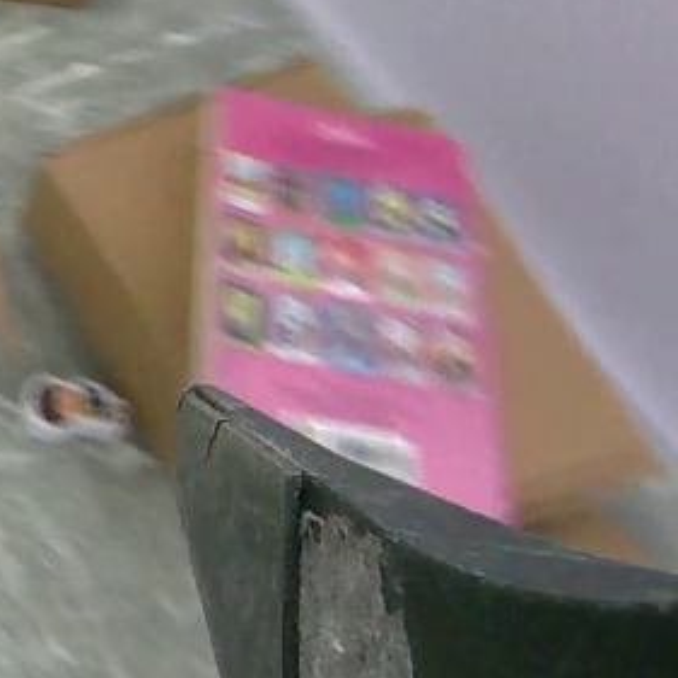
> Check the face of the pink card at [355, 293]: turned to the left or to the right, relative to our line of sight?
right
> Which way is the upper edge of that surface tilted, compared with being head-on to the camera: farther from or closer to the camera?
farther
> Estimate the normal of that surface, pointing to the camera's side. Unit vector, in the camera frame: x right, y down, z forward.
[0.44, -0.43, -0.79]
